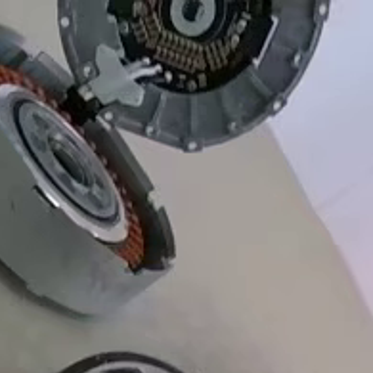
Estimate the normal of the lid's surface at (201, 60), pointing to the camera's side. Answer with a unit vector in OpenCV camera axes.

(0.16, 0.32, -0.93)

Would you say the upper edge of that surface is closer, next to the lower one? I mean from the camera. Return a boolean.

true

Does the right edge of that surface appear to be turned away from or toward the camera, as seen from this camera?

away

